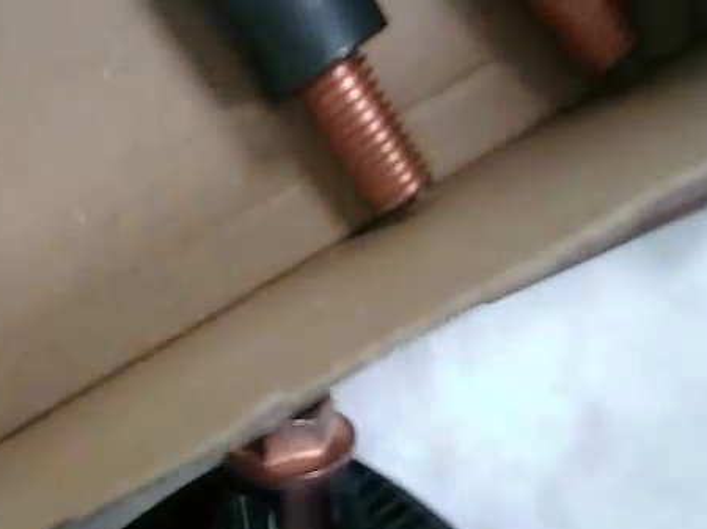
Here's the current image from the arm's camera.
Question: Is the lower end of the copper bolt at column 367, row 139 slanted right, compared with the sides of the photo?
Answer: yes

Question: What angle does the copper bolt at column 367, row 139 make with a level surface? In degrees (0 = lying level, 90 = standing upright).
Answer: 1°

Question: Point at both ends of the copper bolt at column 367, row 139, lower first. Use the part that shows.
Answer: column 405, row 205 and column 327, row 70

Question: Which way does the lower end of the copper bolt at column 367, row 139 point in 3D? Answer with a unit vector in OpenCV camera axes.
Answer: [0.52, 0.83, 0.18]

